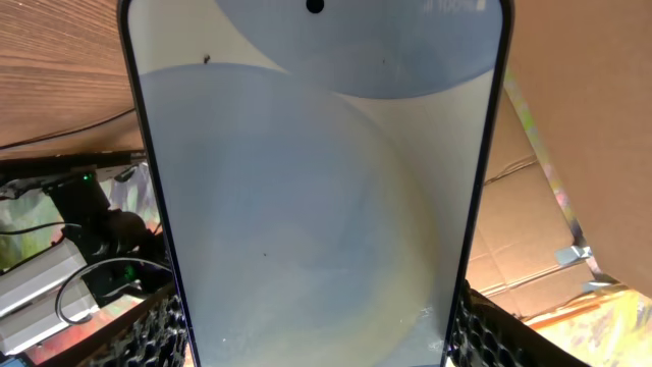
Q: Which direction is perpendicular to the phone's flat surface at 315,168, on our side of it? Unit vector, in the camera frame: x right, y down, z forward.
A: [-0.02, 0.36, -0.93]
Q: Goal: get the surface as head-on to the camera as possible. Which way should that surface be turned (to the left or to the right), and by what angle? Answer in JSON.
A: {"turn": "right", "degrees": 3}
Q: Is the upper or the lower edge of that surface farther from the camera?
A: lower
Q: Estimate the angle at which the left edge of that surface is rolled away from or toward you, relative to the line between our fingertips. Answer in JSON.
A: {"direction": "away", "degrees": 1}
